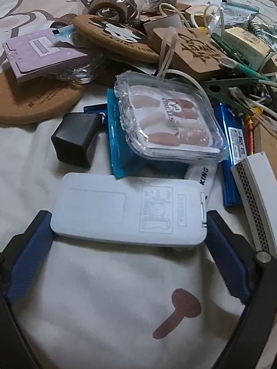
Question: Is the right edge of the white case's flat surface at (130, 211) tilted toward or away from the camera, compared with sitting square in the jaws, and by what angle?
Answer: 3 degrees toward

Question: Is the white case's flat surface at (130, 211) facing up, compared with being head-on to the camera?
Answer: yes

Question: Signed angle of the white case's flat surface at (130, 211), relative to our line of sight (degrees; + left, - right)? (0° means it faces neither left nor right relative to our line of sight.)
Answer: 2

